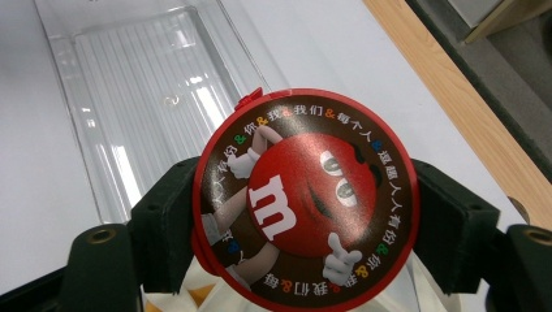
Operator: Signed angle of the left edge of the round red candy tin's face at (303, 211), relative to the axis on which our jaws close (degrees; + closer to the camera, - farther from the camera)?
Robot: 0
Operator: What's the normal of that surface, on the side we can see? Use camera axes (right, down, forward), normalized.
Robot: (0.00, -0.11, -0.99)
